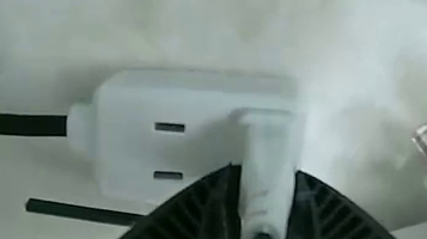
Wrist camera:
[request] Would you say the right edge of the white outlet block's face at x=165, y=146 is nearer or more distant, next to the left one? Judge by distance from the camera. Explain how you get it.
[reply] Normal (right, down, forward): (-0.07, 0.48, -0.87)
Result: Nearer.
